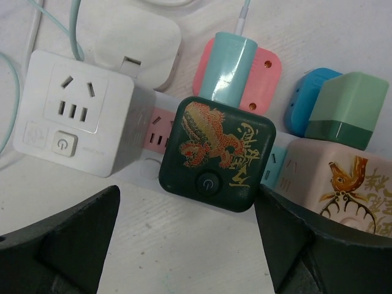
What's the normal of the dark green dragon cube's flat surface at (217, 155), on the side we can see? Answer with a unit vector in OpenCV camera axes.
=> [-0.04, 0.11, -0.99]
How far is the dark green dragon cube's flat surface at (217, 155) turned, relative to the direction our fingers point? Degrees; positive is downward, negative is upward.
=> -42
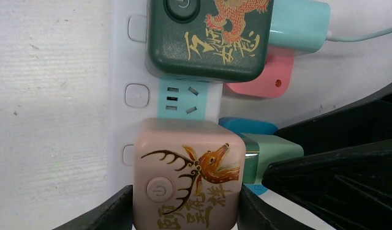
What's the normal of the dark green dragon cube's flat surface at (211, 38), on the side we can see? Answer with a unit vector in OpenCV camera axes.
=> [0.21, 0.11, -0.97]
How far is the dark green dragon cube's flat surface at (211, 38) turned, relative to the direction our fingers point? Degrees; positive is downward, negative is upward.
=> -34
